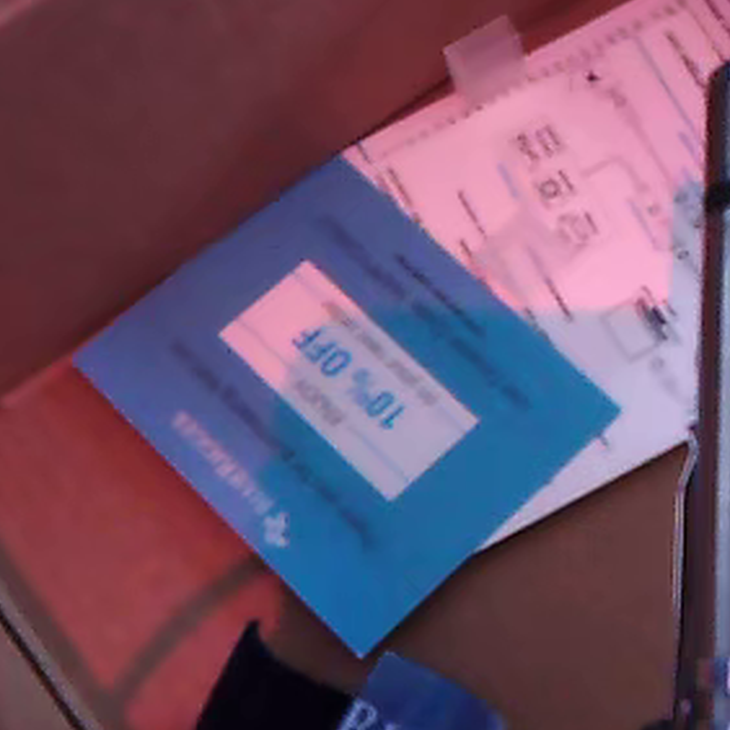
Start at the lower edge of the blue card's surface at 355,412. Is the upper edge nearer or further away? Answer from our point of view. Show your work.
Normal (right, down, forward): x=-0.26, y=-0.41, z=-0.87
Result: Further away
